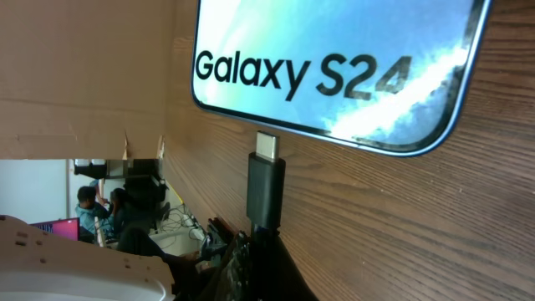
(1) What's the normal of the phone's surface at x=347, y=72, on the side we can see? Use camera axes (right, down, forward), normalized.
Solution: [-0.61, 0.07, -0.79]
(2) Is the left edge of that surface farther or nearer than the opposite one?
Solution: Farther
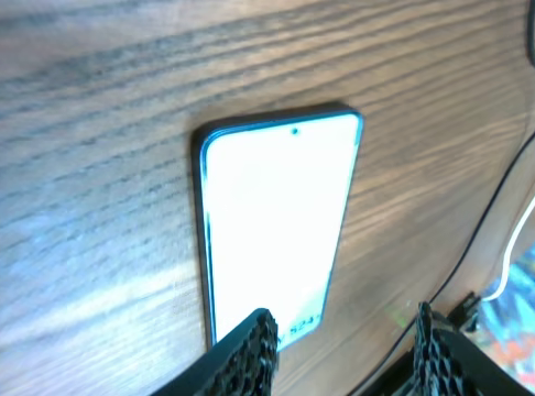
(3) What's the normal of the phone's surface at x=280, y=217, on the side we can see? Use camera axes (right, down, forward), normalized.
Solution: [0.50, 0.52, -0.69]
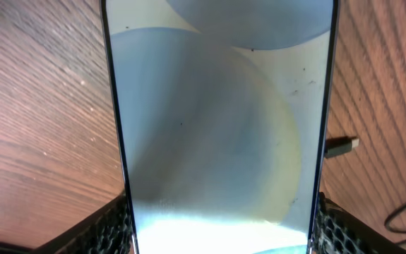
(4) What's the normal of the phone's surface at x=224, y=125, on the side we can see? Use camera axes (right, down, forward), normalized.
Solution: [-0.10, 0.28, -0.95]
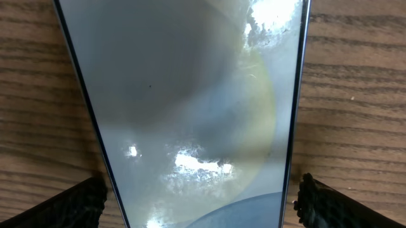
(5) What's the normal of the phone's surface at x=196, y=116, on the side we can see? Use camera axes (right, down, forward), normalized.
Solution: [0.04, 0.39, -0.92]
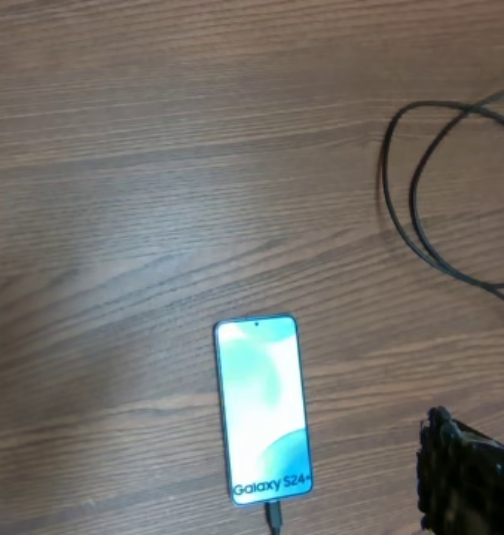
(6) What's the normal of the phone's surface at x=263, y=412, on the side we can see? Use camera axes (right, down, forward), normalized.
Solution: [0.30, -0.08, -0.95]
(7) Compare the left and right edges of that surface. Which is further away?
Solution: The right edge
